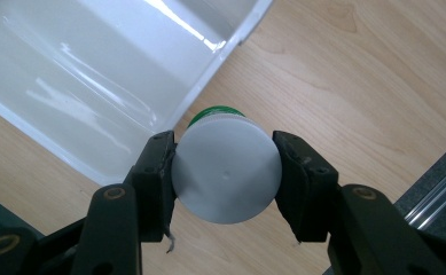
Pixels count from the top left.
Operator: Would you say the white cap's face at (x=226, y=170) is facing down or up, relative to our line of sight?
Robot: Down.
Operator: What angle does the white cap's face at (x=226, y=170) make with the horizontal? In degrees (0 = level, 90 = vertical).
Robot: 2 degrees.
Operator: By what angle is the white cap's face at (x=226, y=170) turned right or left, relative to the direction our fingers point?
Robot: 2 degrees left.
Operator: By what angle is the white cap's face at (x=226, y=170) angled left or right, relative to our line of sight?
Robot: 4 degrees right.
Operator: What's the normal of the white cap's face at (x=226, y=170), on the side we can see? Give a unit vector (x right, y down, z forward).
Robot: (0.05, 0.14, -0.99)
